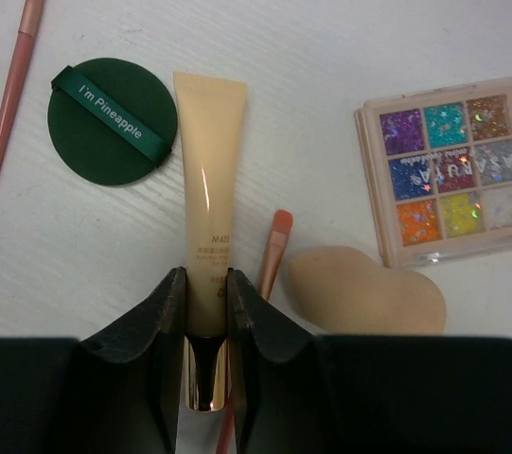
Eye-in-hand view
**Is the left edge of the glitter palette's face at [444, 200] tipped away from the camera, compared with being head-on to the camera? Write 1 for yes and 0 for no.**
0

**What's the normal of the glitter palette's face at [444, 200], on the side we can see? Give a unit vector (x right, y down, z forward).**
[0.19, -0.01, -0.98]

